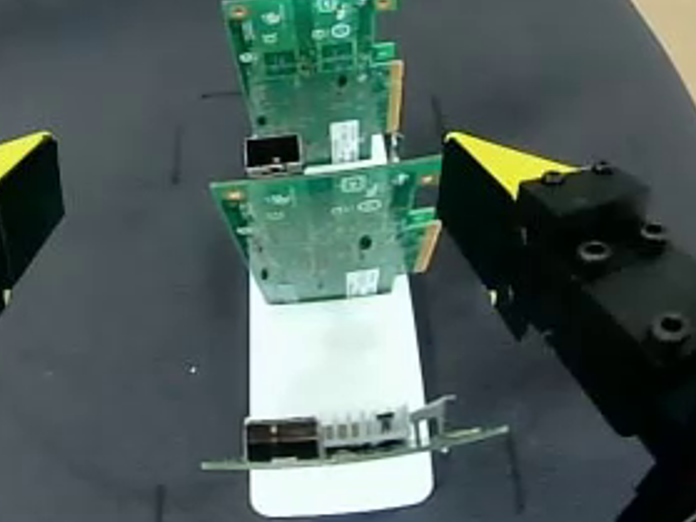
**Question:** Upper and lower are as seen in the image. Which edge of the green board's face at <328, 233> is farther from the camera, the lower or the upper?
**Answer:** Lower

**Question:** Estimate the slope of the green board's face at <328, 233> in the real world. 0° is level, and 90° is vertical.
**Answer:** 89°

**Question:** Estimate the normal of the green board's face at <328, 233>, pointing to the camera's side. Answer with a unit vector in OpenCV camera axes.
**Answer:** [0.11, 0.93, -0.36]

